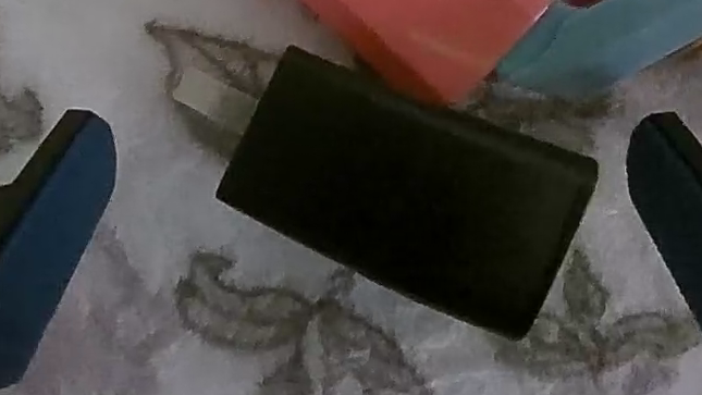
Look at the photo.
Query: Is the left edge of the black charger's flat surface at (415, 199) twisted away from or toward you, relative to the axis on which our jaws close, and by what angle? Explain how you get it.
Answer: Normal (right, down, forward): (-0.04, 0.11, -0.99)
Line between the fingertips: (1.00, 0.01, -0.01)
Result: Away by 2°
